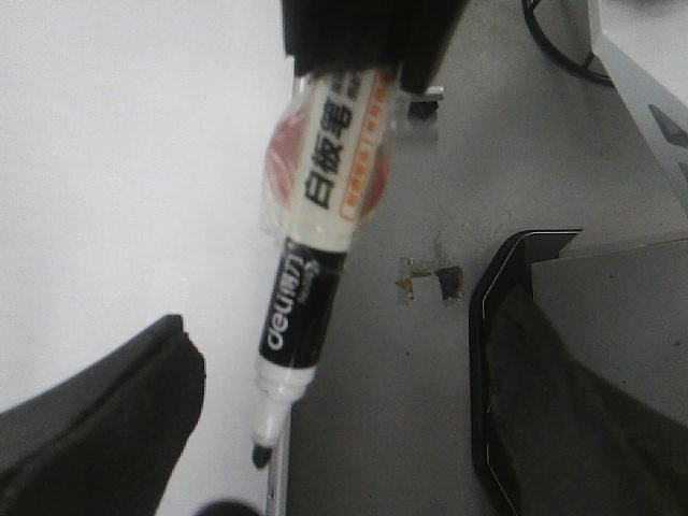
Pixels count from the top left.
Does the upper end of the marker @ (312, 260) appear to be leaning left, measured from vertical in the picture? No
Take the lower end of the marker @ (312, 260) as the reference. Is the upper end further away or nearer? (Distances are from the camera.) Nearer
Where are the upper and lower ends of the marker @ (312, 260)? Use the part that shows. (362, 64) and (258, 468)
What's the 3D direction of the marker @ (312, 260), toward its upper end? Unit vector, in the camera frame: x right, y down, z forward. (0.25, -0.95, -0.19)
